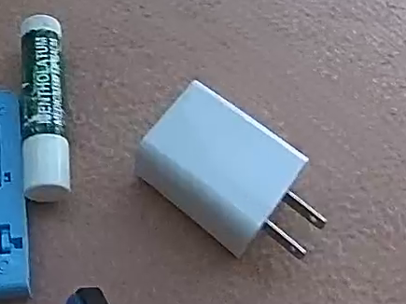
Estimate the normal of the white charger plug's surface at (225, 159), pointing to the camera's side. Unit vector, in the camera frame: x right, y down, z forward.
x=0.08, y=-0.43, z=-0.90
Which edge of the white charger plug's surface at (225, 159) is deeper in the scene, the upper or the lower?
the upper edge
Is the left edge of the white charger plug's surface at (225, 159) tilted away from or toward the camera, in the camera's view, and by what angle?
7 degrees toward the camera
